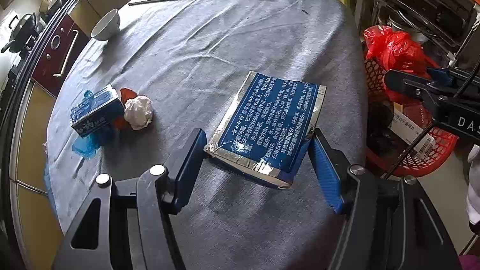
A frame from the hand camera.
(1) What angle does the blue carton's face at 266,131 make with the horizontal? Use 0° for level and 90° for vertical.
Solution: 14°
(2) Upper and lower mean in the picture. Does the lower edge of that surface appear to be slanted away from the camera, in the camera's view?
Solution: no
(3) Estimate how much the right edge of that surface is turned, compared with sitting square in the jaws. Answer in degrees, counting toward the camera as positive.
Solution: 2
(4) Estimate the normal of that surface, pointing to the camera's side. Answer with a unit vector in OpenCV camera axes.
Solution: x=-0.09, y=-0.42, z=-0.90
